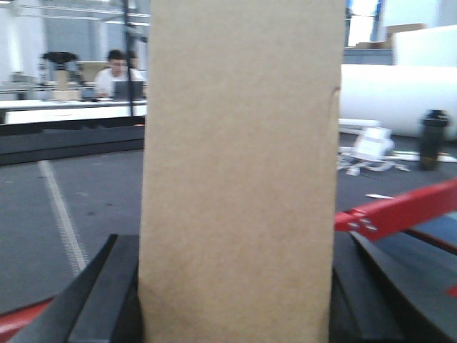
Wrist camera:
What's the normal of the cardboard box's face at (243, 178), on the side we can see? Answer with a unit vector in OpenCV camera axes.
x=0.02, y=0.04, z=-1.00
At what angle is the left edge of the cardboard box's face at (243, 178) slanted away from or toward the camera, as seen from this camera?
3° toward the camera
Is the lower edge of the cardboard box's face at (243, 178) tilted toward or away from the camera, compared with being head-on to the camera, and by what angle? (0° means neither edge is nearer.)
3° away from the camera
